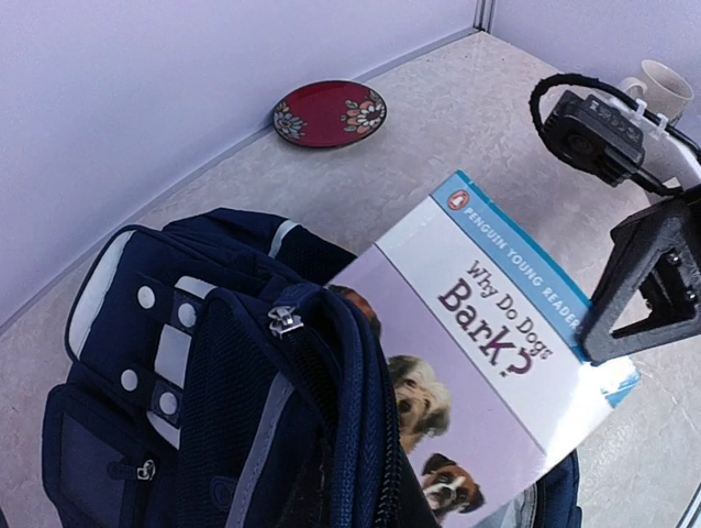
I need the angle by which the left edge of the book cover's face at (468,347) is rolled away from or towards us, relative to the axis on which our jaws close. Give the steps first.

Normal (right, down, forward): x=-0.37, y=-0.26, z=-0.89
Line between the fingertips: x=1.00, y=-0.02, z=-0.01
Result: 21 deg away from us

